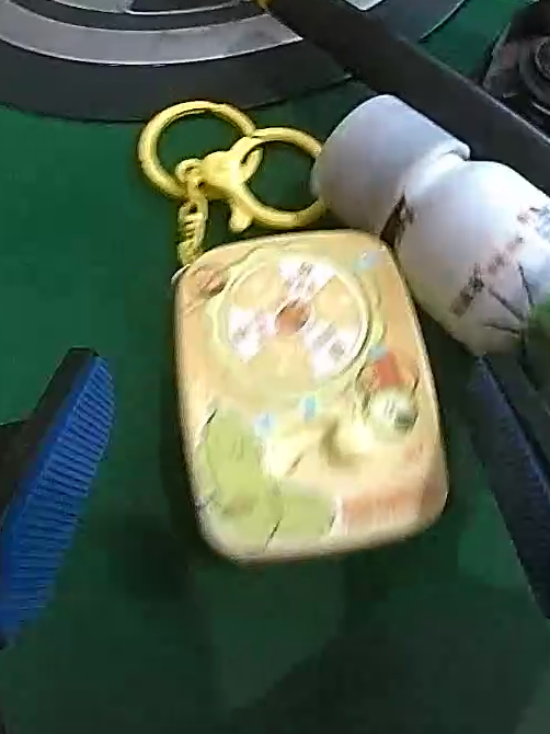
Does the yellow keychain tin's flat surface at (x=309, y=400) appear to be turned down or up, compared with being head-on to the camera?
Up
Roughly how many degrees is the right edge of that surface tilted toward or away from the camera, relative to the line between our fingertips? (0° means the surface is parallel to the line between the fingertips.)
Toward the camera by 2°
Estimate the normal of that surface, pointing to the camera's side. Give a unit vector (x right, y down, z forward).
[-0.05, -0.27, -0.96]
